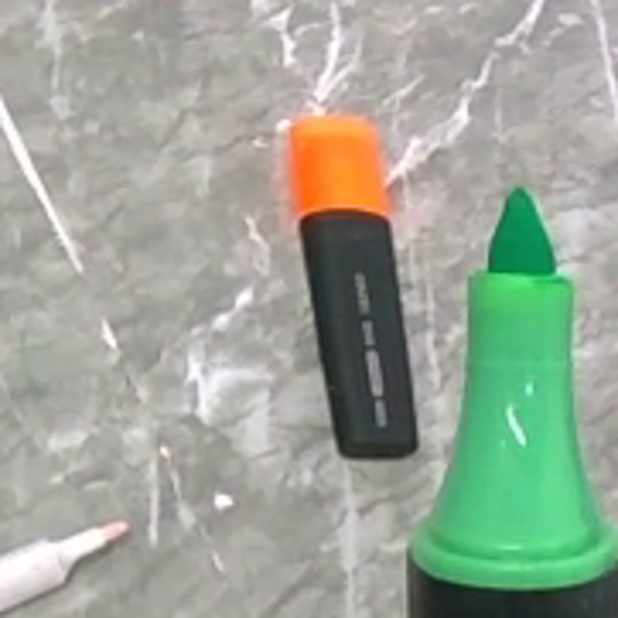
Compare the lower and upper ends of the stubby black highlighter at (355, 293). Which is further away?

the upper end

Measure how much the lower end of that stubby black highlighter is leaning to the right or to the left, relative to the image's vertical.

8 degrees to the right

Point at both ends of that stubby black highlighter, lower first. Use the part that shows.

(378, 458) and (330, 115)

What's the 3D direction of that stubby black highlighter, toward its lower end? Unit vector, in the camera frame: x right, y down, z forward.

x=0.10, y=0.88, z=-0.46

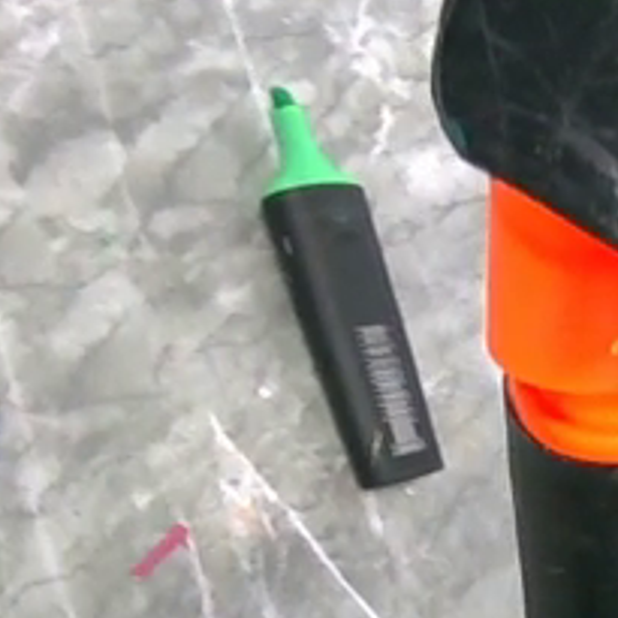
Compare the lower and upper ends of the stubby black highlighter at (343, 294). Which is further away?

the upper end

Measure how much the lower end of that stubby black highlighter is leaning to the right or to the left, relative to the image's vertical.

17 degrees to the right

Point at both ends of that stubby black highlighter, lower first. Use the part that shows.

(402, 481) and (278, 88)

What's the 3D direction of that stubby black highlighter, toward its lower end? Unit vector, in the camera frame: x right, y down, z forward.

x=0.27, y=0.94, z=-0.21

